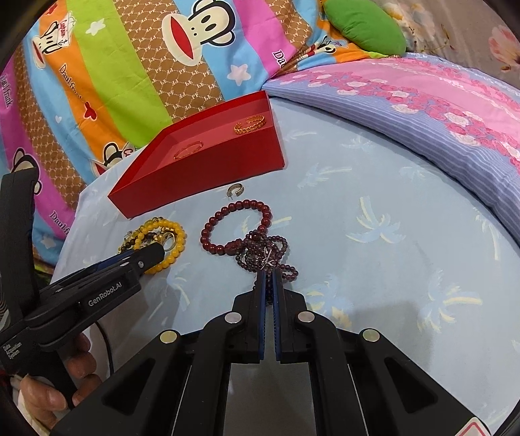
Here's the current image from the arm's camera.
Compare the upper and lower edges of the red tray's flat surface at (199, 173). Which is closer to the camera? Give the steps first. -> Normal (right, down, forward): [0.04, 0.73, -0.68]
Result: The upper edge.
